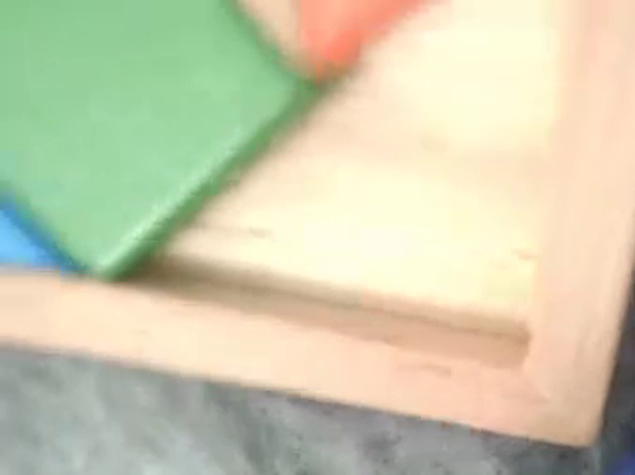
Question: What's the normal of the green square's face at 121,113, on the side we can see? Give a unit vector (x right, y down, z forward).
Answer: x=-0.34, y=0.18, z=-0.92

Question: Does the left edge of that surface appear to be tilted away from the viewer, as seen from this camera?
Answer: yes

